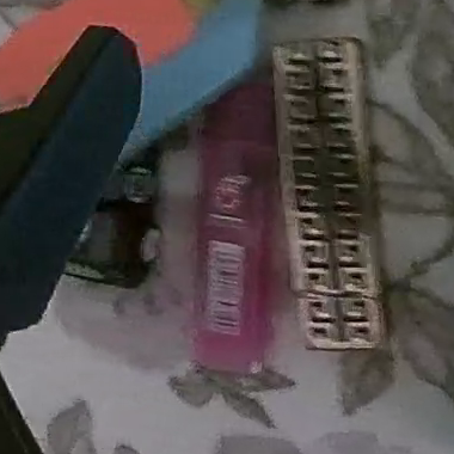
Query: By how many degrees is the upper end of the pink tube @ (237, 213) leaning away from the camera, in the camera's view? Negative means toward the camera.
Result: -14
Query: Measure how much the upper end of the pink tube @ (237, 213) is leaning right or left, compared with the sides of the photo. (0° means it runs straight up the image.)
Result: Right by 2 degrees.
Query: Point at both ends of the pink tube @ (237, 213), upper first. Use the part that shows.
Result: (246, 44) and (234, 379)
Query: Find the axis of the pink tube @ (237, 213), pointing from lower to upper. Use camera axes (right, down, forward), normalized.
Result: [0.06, -0.97, -0.25]
